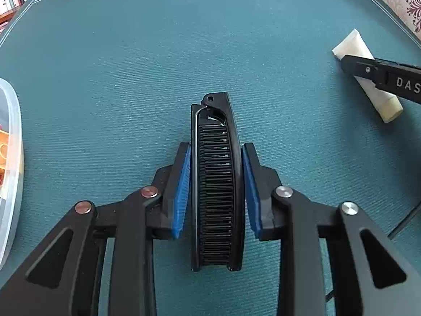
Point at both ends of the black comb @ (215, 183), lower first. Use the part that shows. (220, 271) and (211, 92)
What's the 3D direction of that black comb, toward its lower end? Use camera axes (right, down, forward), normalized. x=0.04, y=0.96, z=-0.28
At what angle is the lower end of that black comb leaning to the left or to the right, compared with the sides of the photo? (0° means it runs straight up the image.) right by 3°
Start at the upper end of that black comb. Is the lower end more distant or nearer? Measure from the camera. nearer
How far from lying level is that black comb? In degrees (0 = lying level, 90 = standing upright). 7°
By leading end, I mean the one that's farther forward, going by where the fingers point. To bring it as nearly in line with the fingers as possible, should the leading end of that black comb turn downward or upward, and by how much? turn it down by 42°
